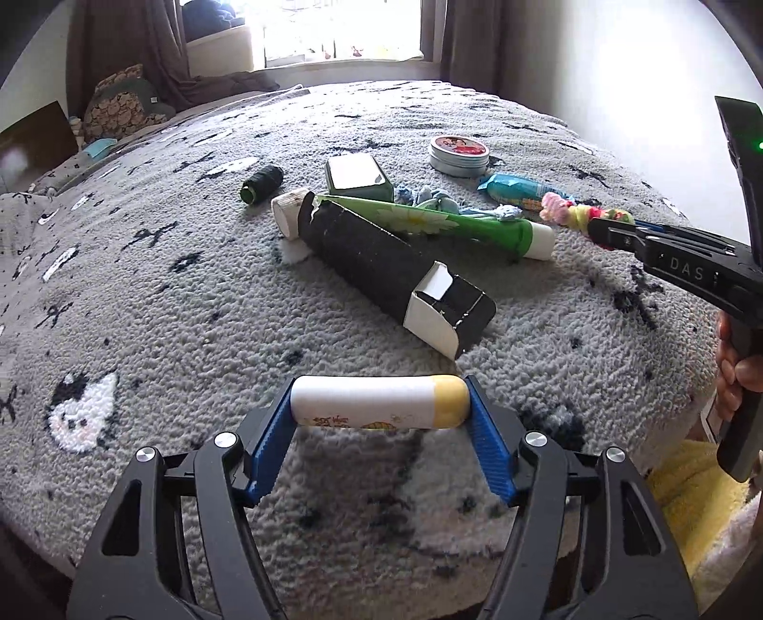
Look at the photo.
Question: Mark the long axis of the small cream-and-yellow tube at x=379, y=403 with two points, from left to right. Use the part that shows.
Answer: x=290, y=401 and x=469, y=400

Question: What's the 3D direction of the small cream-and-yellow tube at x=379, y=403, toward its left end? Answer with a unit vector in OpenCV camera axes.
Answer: [-1.00, 0.01, 0.03]

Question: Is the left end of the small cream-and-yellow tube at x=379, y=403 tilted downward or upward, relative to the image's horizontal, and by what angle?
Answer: 0 degrees

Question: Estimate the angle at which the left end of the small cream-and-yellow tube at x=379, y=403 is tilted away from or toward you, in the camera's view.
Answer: 2 degrees away

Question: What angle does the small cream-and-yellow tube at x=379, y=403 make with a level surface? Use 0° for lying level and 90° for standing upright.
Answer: 2 degrees

